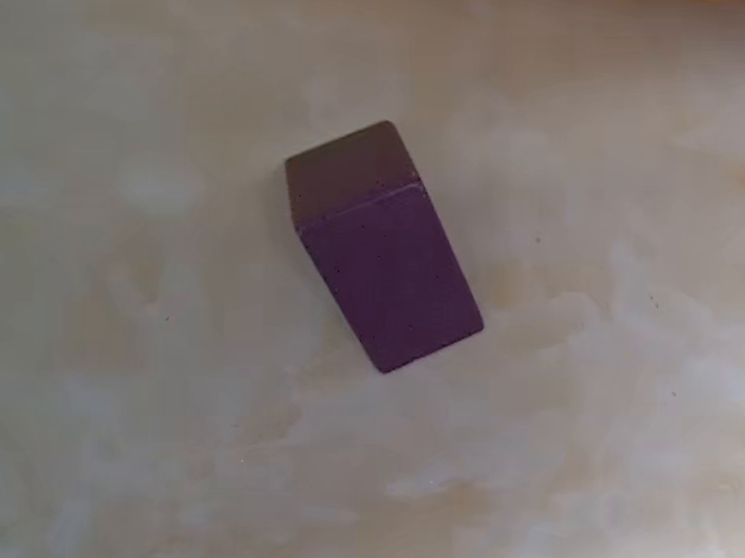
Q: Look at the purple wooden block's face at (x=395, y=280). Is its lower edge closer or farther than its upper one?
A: farther
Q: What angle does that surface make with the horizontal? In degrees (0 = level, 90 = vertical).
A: 45 degrees
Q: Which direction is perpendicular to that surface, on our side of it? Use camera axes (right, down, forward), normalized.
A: [0.14, 0.41, -0.90]
